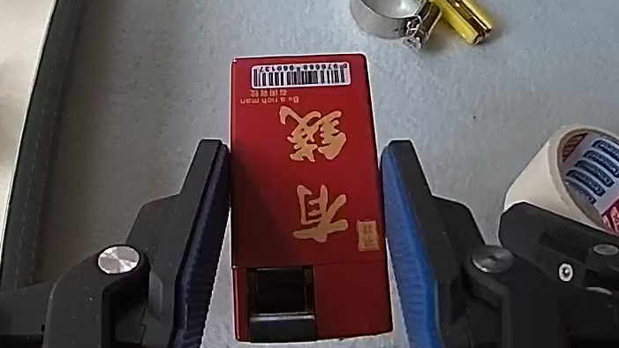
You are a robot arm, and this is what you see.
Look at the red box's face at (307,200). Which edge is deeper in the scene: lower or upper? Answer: The upper edge
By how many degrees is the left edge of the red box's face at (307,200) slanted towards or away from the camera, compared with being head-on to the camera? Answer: Towards the camera by 3 degrees
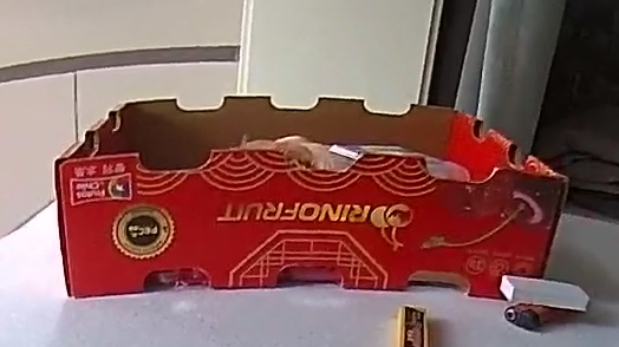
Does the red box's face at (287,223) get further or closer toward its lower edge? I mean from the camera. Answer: Further
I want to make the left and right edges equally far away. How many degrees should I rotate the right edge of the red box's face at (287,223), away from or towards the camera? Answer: Turn it towards the camera by 3 degrees
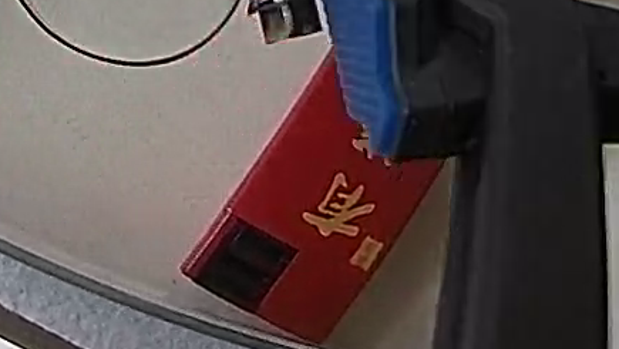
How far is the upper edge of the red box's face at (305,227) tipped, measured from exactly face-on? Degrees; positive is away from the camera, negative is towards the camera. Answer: -5
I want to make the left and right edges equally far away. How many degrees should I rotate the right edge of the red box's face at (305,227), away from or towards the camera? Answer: Turn it towards the camera by 7 degrees
